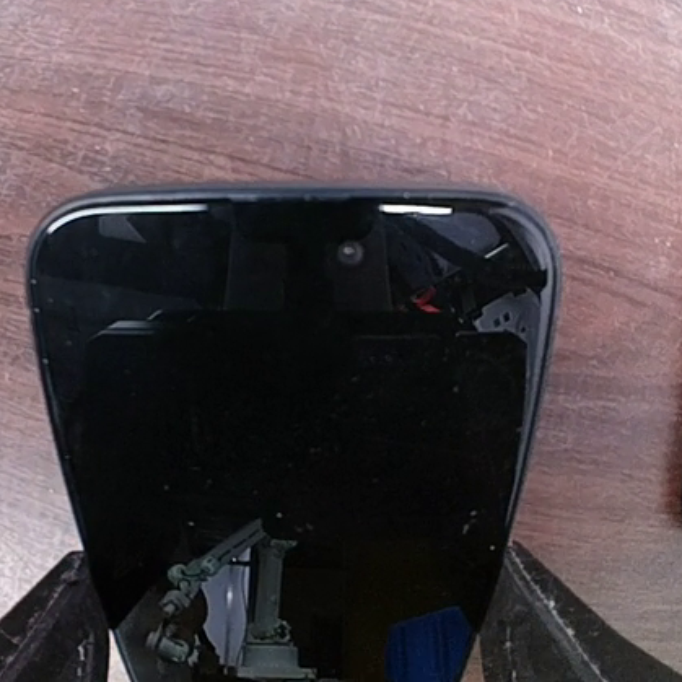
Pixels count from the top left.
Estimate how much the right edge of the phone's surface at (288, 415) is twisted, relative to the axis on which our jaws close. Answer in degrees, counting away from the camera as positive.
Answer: 0
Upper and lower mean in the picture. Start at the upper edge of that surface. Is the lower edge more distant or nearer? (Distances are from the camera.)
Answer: More distant
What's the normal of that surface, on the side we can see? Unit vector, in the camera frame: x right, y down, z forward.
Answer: [0.09, 0.29, -0.95]
